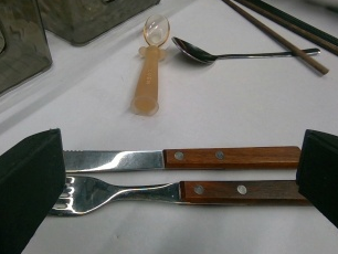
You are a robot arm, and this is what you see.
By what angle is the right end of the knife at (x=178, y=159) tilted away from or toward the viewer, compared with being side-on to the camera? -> Away by 10 deg
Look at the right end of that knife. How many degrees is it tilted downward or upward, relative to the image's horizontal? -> Up by 2 deg
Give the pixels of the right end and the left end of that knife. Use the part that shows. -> (x=300, y=156) and (x=63, y=163)
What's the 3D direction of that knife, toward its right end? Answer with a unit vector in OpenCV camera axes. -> [0.99, -0.02, 0.10]
